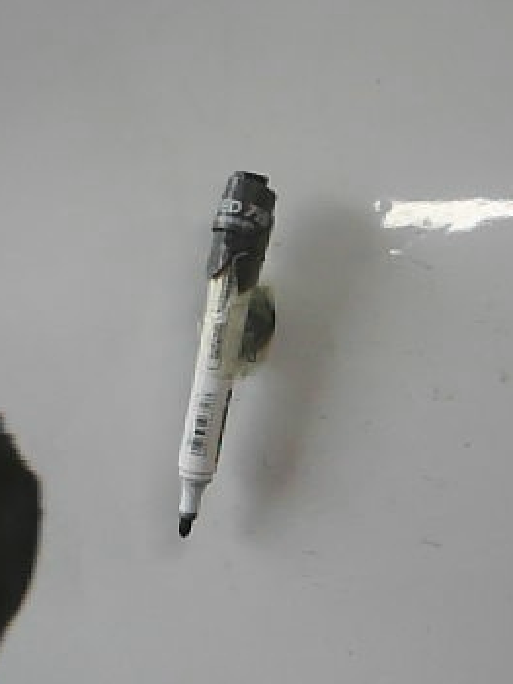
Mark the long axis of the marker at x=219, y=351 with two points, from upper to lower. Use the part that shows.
x=251, y=173 and x=185, y=537
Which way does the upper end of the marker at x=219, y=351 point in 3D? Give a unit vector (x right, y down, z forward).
x=0.17, y=-0.97, z=-0.17
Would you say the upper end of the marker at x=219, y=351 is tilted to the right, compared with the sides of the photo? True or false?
True.
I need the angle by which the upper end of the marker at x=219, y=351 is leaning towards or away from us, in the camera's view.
11 degrees towards us.
